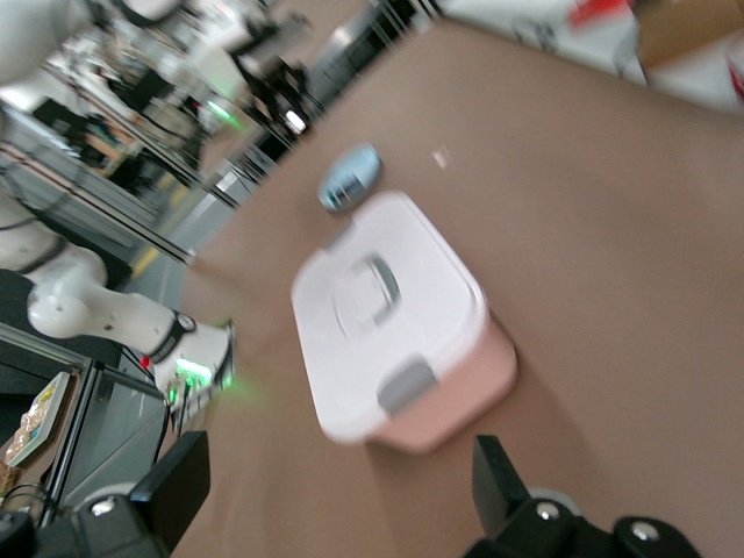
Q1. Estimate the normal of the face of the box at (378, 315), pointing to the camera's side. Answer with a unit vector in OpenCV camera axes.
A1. (-0.63, -0.52, -0.58)

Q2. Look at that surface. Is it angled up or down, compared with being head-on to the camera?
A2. up

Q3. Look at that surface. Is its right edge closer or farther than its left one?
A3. closer

